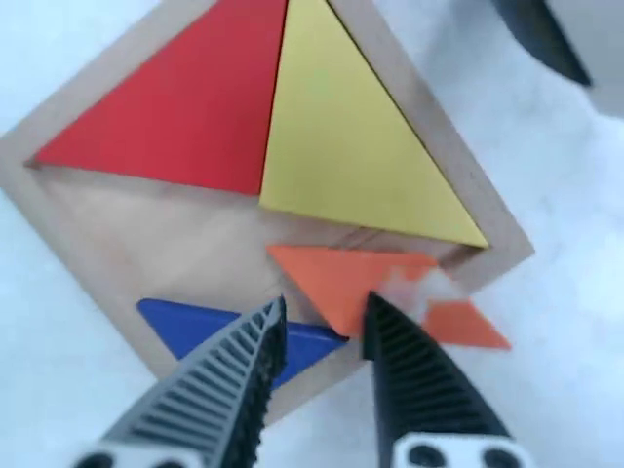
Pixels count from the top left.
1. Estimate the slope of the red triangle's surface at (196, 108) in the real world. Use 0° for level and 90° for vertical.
1°
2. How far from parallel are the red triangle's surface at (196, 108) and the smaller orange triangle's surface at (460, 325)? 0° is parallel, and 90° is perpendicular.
4°
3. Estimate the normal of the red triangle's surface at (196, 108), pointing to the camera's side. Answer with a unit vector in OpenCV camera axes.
(-0.03, 0.16, -0.99)
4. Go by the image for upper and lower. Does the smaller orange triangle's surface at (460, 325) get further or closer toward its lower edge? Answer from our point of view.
further
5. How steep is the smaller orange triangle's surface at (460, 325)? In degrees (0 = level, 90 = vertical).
4°
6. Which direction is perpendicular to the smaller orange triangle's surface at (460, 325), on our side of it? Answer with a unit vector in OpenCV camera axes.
(0.03, 0.12, -0.99)
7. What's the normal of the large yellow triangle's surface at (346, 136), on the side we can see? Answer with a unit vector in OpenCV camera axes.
(-0.04, 0.15, -0.99)
